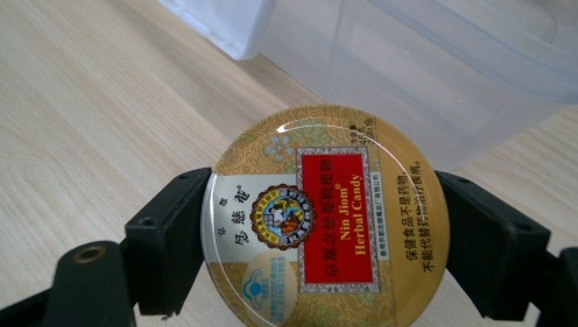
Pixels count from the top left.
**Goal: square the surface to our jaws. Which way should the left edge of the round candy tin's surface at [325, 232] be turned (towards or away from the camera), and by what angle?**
Turn it 2 degrees towards the camera

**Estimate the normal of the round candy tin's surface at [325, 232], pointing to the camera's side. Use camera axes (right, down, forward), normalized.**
x=-0.02, y=-0.25, z=-0.97

